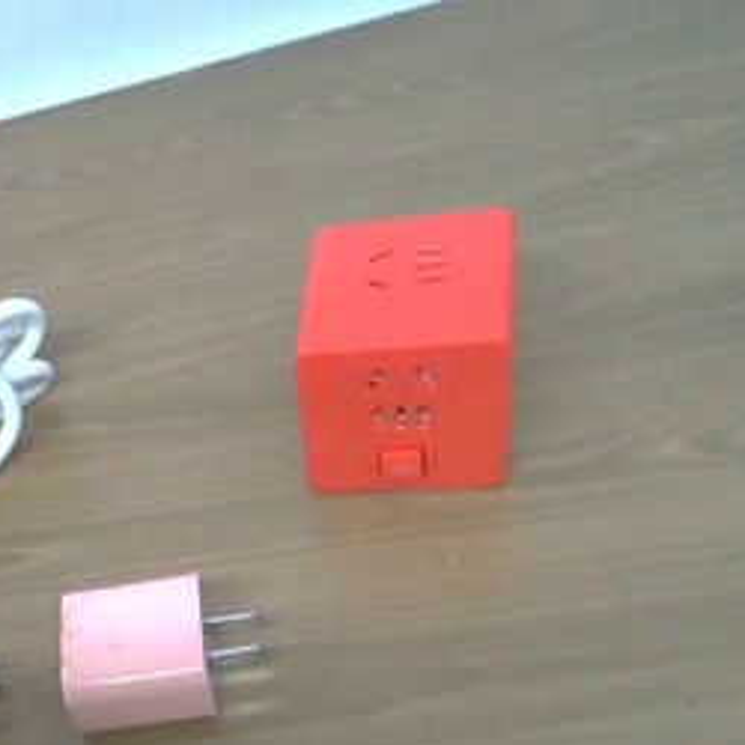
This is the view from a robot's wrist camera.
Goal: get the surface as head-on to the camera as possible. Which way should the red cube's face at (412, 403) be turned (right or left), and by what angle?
turn it right by 2 degrees
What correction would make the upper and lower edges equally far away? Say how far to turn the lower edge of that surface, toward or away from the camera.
turn it toward the camera by 42 degrees
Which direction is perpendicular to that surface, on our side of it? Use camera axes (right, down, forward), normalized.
x=-0.05, y=0.65, z=-0.75
